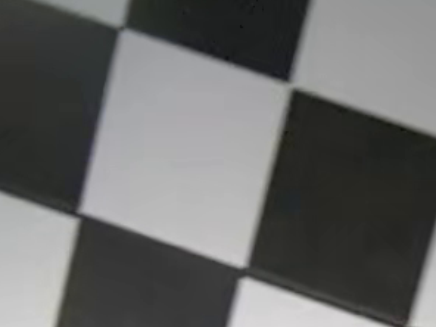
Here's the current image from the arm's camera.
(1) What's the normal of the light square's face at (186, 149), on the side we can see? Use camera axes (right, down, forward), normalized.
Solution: x=-0.37, y=-0.02, z=-0.93
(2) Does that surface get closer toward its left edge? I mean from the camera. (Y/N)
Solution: N
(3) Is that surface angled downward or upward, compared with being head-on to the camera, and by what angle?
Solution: 2° upward.
